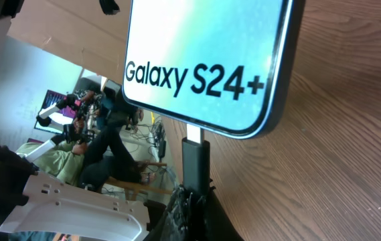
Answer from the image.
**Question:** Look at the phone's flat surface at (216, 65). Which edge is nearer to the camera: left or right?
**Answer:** right

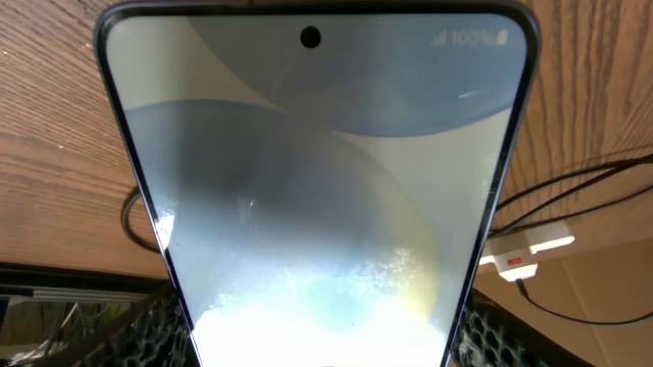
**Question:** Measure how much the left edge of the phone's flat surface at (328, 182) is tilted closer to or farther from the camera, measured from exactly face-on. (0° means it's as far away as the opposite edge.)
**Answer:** farther by 2 degrees

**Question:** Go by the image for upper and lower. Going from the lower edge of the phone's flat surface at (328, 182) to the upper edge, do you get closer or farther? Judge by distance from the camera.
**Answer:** closer

